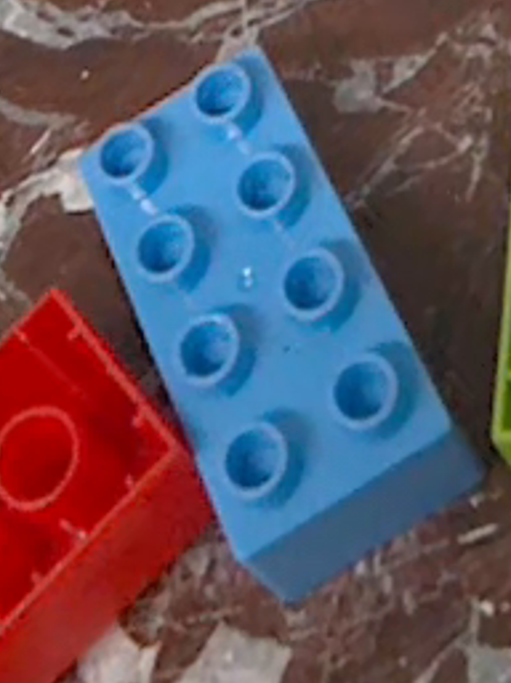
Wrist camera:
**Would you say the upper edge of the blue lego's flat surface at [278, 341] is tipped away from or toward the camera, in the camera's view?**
Away from the camera

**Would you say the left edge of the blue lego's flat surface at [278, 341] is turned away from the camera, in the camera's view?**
Yep

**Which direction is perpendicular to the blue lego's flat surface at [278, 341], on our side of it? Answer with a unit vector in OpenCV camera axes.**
x=-0.36, y=-0.35, z=-0.86

